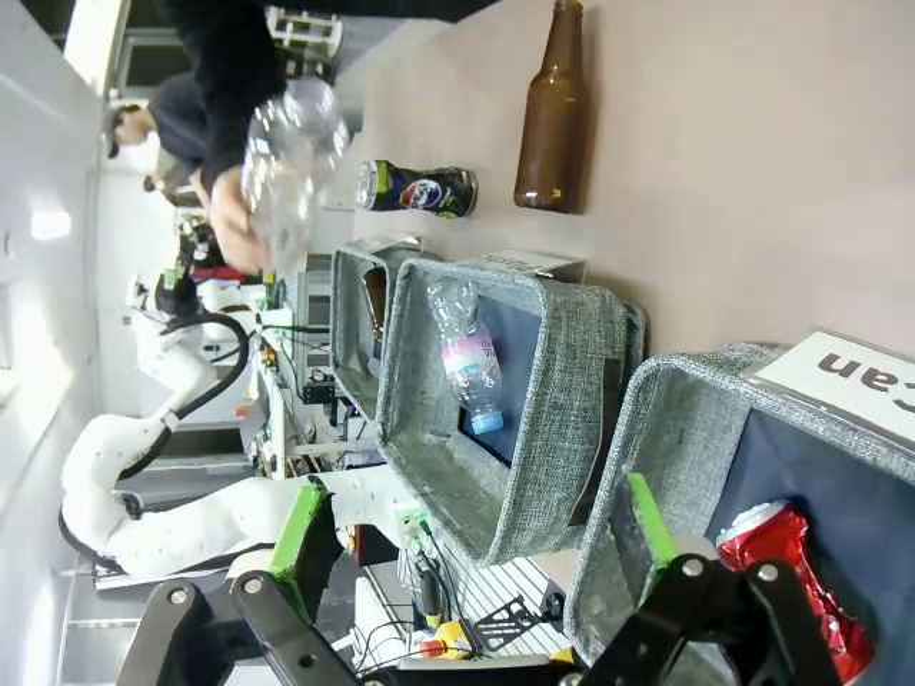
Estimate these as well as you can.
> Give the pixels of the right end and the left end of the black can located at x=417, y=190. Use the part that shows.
x=477, y=199 and x=357, y=182
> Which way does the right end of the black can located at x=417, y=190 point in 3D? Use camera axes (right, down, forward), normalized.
(0.91, 0.03, 0.42)
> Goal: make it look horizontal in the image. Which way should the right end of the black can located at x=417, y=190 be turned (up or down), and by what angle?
Turn it up by 8 deg
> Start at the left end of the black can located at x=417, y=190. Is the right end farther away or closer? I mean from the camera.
Farther away
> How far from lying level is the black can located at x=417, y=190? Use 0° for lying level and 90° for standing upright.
85 deg
